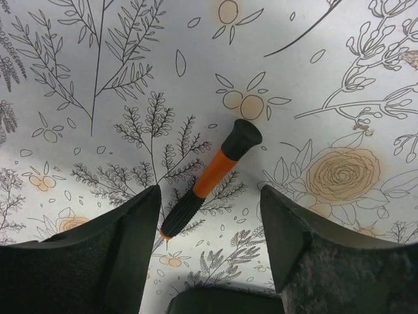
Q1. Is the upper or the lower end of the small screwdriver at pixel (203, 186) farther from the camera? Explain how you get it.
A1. Ends: upper (252, 124); lower (152, 251)
Axis, lower to upper (right, down, forward): (0.51, -0.69, -0.52)
Result: The lower end

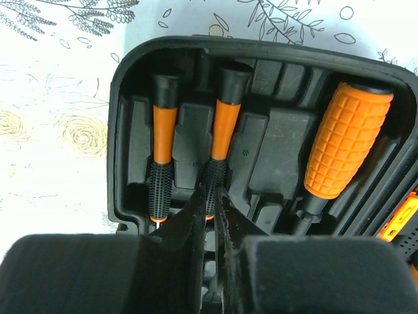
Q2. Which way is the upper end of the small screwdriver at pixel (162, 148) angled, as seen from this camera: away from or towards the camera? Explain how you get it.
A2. Ends: upper (166, 67); lower (159, 227)
Axis, lower to upper (right, down, forward): (0.14, -0.83, -0.54)
Result: Towards the camera

